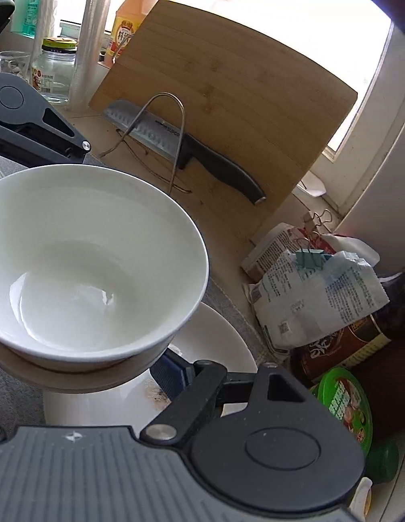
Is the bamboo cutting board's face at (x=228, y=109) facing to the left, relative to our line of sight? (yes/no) yes
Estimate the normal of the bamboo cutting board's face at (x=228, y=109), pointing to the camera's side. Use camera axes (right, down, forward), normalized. [-0.37, 0.02, -0.93]
